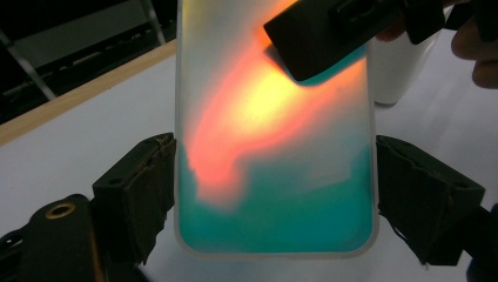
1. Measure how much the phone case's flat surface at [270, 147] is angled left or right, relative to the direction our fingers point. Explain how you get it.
Normal (right, down, forward): [-0.07, -0.10, -0.99]
Fingers: [0.00, -0.30, 0.95]
Result: Left by 4°.
